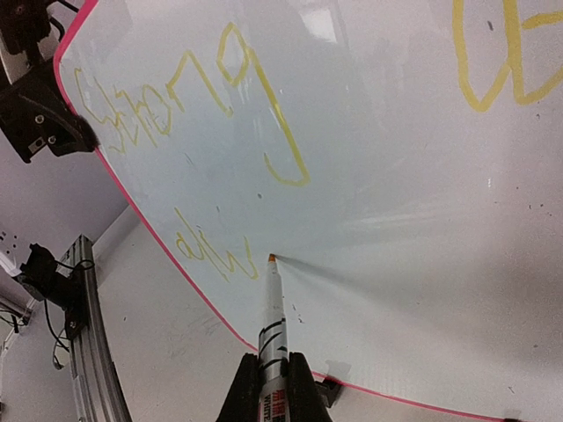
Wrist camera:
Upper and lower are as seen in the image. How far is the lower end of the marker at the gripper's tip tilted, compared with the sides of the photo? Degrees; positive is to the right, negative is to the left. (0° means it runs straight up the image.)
-1
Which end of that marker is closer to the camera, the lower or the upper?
Lower
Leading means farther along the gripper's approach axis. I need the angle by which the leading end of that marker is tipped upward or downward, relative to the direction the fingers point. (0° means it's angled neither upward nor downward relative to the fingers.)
2 degrees down
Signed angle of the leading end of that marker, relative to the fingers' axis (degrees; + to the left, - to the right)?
0
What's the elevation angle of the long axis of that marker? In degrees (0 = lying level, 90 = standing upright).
20 degrees
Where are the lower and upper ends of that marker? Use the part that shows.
column 272, row 421 and column 274, row 254
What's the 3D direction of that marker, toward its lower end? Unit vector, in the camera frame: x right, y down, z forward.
[0.01, 0.41, -0.91]
